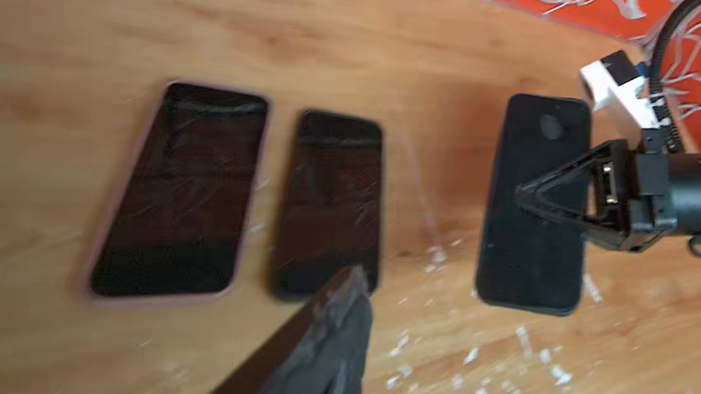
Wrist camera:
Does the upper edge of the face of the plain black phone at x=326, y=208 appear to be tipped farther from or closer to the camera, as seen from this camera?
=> farther
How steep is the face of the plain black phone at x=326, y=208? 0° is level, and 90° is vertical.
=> 2°
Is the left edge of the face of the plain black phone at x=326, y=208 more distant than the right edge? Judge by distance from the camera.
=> no
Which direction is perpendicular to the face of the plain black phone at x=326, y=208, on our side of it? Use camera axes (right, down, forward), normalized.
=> [0.32, -0.45, -0.83]
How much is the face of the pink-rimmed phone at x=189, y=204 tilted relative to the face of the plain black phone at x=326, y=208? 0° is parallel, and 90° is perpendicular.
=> 2°
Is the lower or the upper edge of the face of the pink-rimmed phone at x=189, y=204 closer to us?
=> lower
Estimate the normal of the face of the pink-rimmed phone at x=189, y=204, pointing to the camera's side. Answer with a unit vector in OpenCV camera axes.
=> [0.29, -0.44, -0.85]
